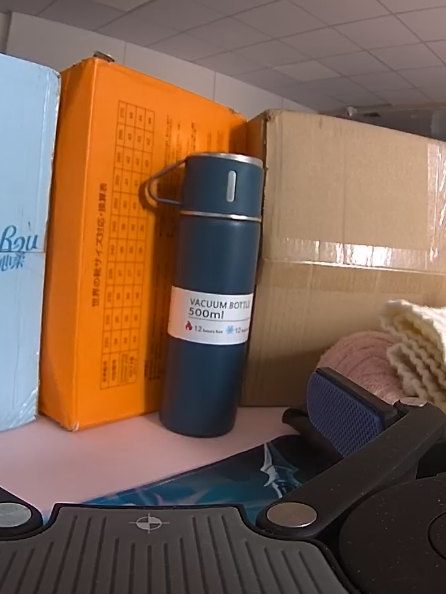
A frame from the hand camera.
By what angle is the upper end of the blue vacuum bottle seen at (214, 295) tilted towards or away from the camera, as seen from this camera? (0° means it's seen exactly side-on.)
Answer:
8 deg towards
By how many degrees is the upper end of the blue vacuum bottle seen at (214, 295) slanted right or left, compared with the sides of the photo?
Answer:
6 deg right
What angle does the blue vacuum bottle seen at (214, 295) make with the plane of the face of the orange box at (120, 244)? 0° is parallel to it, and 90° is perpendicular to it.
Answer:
2 deg
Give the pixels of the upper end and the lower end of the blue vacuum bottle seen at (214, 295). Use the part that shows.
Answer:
(227, 153) and (196, 436)
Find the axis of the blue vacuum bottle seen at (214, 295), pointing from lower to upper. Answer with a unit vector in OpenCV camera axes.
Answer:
x=0.11, y=-0.99, z=-0.13
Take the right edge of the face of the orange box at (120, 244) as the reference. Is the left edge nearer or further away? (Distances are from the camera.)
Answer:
Nearer
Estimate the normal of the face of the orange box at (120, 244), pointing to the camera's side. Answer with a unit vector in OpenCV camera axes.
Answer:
x=0.79, y=0.13, z=-0.60
